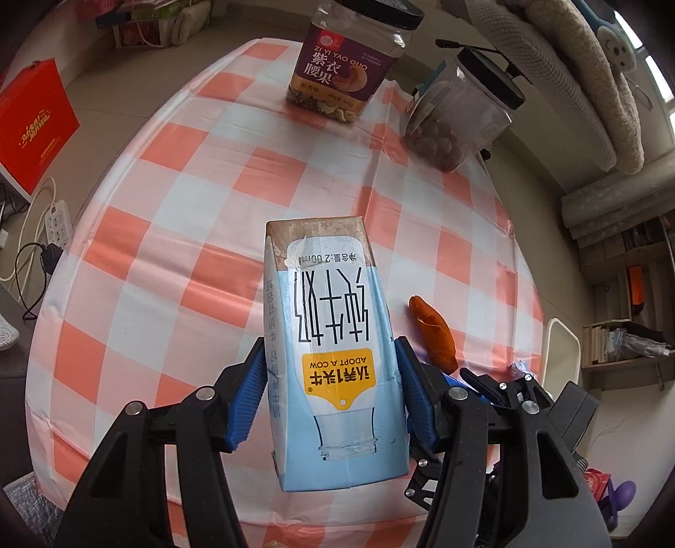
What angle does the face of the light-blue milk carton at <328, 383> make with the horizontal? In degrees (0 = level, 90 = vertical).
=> 16°
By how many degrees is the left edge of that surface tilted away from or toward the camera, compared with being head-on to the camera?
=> Toward by 6°
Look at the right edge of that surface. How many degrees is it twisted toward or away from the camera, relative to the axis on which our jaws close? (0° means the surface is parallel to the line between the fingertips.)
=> Away by 6°
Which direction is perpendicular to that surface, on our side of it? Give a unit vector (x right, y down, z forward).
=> x=0.14, y=-0.45, z=-0.88
